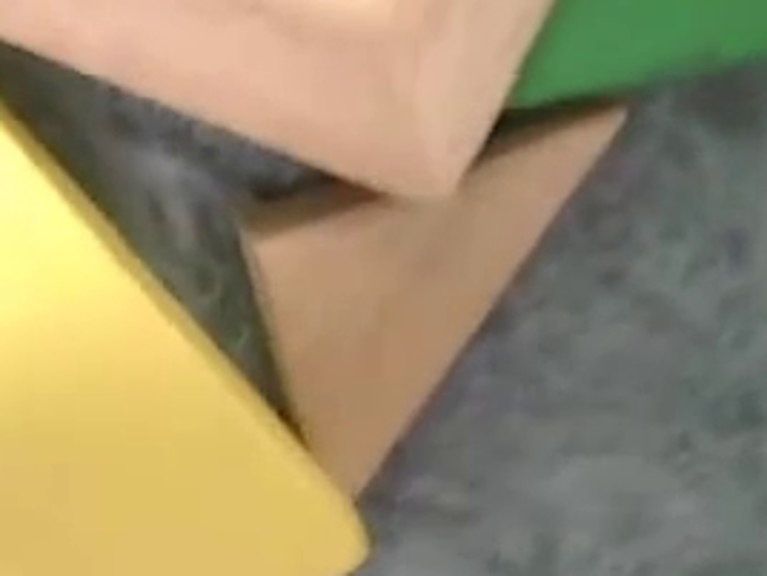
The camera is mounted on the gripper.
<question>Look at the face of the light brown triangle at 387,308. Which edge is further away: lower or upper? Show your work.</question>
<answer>Normal (right, down, forward): [0.38, 0.31, -0.87]
Result: lower</answer>
